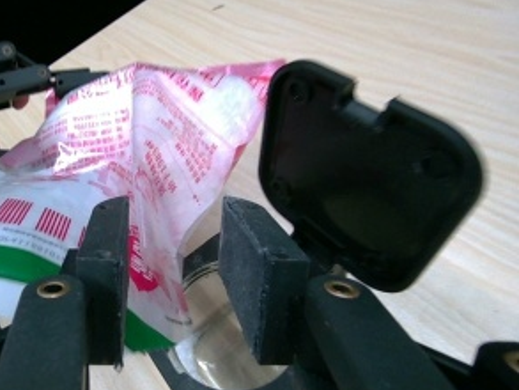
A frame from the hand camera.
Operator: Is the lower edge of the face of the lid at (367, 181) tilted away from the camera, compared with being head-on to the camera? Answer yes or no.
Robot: Yes.
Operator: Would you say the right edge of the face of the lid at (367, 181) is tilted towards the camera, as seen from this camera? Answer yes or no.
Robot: Yes.
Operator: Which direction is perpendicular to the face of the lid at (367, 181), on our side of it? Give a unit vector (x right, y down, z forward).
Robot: x=-0.74, y=0.46, z=-0.49
